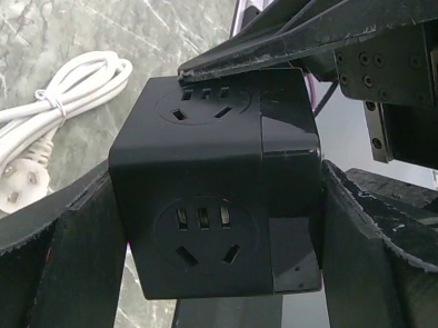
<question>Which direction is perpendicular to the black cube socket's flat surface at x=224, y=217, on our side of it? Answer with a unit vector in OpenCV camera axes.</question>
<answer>(-0.08, 0.48, -0.87)</answer>
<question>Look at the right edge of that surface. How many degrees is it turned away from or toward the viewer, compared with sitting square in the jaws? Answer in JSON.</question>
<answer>{"direction": "toward", "degrees": 1}</answer>
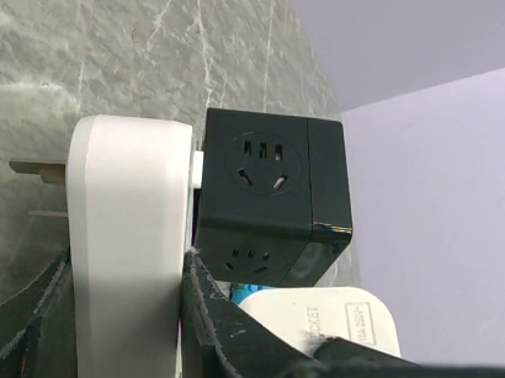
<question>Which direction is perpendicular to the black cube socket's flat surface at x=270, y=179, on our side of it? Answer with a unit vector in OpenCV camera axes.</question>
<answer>(0.18, -0.52, -0.84)</answer>
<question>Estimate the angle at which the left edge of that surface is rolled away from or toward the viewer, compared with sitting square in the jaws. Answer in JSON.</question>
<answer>{"direction": "none", "degrees": 0}</answer>
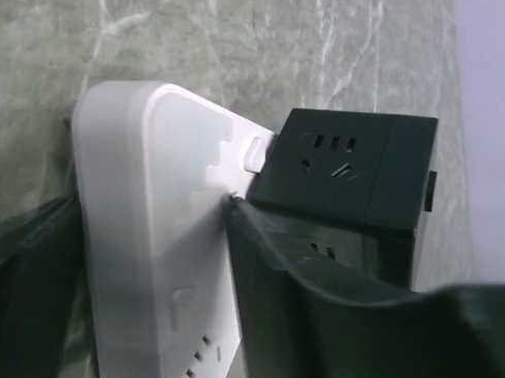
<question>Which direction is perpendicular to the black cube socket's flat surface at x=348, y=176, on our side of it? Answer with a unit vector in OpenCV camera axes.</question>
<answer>(-0.23, -0.60, -0.77)</answer>
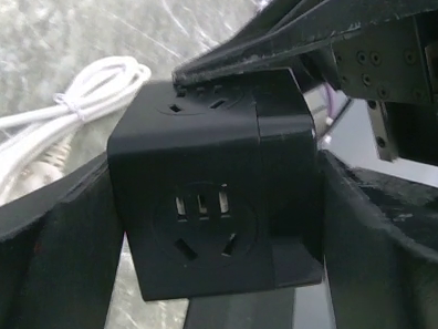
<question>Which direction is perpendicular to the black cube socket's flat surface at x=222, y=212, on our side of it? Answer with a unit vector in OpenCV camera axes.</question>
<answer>(-0.04, 0.40, -0.91)</answer>
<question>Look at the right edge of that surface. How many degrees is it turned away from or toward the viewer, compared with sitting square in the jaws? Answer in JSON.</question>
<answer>{"direction": "away", "degrees": 1}</answer>
